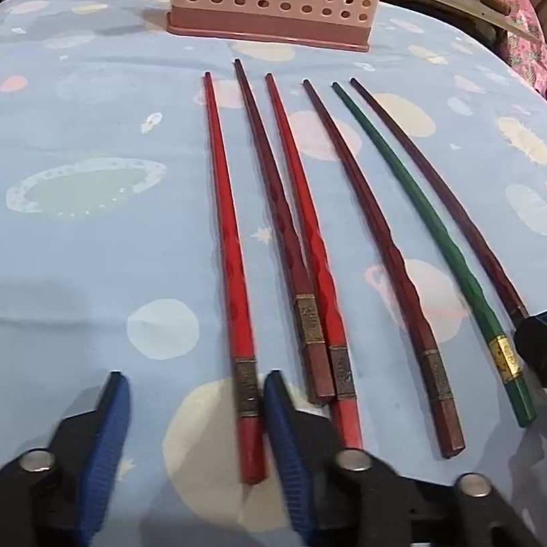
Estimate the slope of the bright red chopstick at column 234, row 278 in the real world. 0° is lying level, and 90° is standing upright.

0 degrees

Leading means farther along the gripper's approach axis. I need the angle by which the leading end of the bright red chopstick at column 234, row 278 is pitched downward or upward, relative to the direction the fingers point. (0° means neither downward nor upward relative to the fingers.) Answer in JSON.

{"direction": "up", "degrees": 38}

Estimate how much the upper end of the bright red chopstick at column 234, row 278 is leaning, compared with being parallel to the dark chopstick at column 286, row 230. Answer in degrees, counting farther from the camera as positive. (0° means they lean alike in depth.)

-1

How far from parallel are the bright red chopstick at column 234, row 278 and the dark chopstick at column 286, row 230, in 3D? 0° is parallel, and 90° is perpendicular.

1 degree

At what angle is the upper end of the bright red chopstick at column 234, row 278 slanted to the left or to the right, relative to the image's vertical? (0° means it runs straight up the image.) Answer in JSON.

{"direction": "left", "degrees": 7}

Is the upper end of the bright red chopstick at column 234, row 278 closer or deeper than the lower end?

deeper

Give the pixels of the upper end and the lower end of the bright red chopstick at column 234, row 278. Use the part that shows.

column 206, row 72 and column 255, row 484

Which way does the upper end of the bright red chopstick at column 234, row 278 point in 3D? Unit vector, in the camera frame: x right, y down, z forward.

[-0.15, -0.81, 0.57]

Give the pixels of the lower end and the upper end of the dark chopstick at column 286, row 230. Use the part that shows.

column 324, row 403 and column 235, row 59

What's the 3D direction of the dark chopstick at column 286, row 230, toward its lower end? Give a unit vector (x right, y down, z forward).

[0.16, 0.80, -0.58]

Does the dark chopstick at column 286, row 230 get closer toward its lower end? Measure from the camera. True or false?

true

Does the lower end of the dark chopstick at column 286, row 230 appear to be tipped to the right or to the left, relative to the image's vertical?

right

